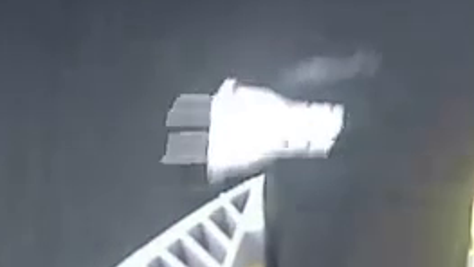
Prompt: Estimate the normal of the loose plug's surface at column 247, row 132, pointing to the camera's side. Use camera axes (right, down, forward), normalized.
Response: x=-0.19, y=-0.50, z=-0.84

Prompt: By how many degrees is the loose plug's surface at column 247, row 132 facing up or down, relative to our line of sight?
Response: Up by 31°

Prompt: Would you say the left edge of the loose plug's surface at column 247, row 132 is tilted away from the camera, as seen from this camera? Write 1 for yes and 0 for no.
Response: 1

